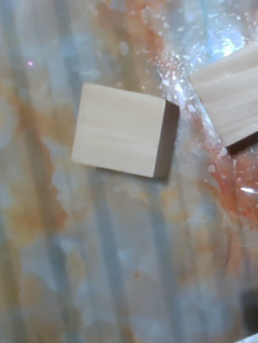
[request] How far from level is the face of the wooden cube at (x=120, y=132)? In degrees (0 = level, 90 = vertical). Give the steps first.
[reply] Normal (right, down, forward): (-0.24, 0.08, -0.97)
Up: (-0.24, 0.04, -0.97)
Result: 2°
